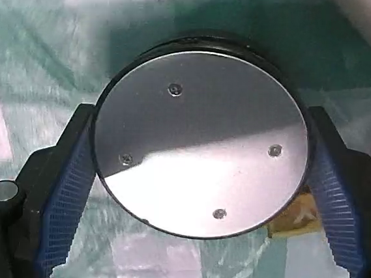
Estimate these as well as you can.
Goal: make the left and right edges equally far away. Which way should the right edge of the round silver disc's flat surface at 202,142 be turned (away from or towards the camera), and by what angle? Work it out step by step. Normal (right, down, forward): [-0.11, 0.43, -0.90]
Result: turn it away from the camera by 4 degrees
